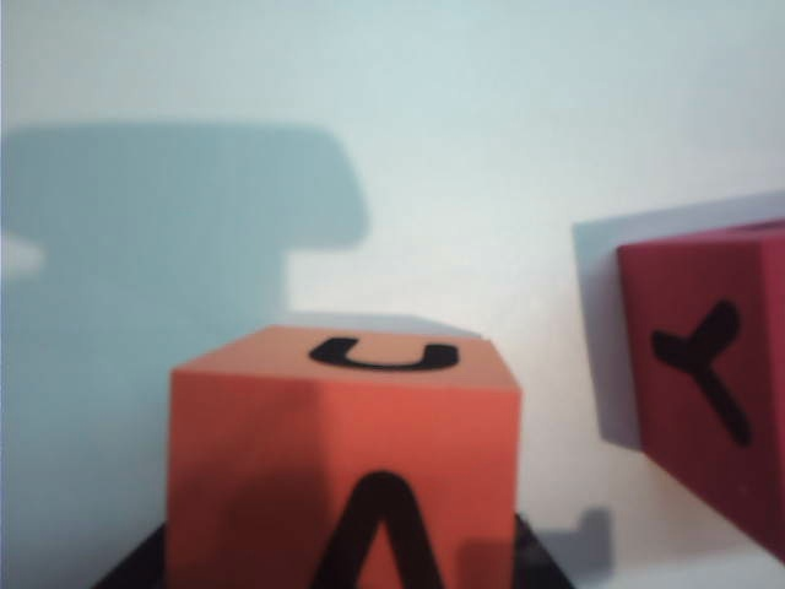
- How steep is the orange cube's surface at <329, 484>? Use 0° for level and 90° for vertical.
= 3 degrees
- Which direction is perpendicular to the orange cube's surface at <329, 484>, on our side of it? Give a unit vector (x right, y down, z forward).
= (-0.05, 0.04, -1.00)
